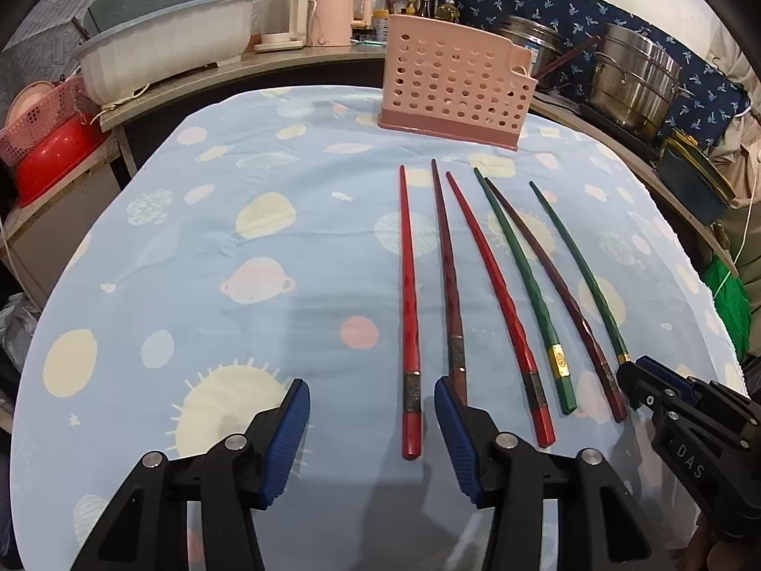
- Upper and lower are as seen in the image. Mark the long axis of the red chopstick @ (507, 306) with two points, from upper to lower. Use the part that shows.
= (446, 172) and (548, 446)
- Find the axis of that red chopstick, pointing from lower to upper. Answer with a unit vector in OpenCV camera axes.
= x=-0.08, y=-0.76, z=0.64
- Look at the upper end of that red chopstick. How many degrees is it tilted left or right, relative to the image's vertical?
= 20 degrees left
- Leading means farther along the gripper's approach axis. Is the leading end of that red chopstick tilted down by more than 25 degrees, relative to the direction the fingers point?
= no
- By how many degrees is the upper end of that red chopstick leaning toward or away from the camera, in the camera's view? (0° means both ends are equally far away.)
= 39 degrees away
